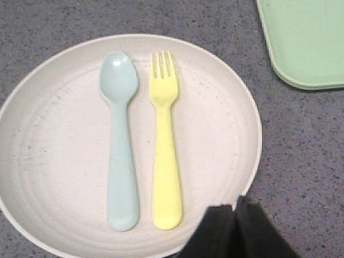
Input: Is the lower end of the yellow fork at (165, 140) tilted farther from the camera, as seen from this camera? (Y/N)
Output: N
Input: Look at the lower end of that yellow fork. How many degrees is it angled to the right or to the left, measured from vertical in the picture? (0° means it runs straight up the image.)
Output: right by 2°
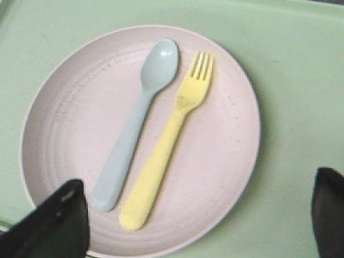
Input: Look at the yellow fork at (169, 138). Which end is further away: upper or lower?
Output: upper
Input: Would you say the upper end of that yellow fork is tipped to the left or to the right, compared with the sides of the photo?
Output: right
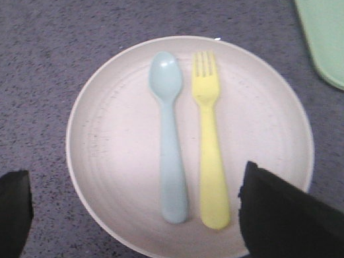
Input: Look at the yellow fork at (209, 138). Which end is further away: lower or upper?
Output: upper
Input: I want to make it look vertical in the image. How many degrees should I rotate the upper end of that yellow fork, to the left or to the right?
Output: turn it right by 5°
